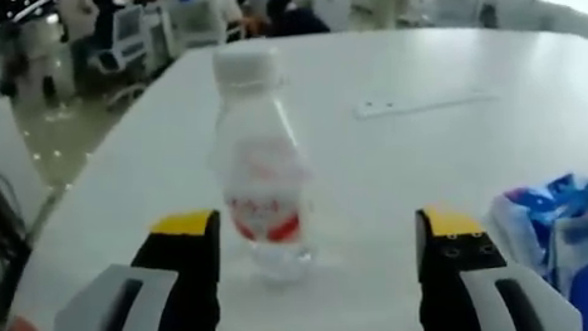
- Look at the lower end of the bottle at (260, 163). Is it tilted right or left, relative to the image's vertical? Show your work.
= Ends: lower (288, 281); upper (242, 42)
Result: Right
